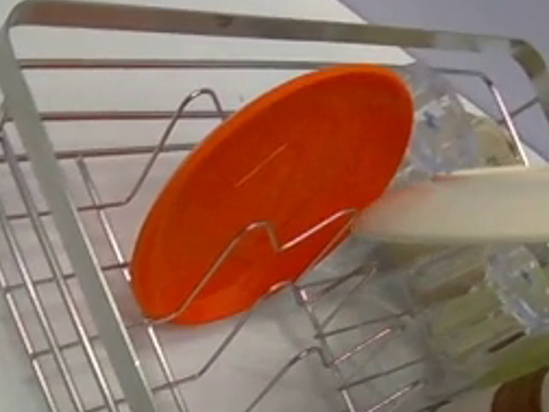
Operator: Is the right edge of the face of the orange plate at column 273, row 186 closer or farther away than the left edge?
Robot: Farther away
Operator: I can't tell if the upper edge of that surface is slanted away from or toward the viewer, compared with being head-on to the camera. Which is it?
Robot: Toward
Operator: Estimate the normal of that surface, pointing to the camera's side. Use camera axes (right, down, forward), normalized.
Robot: [0.58, 0.67, -0.47]
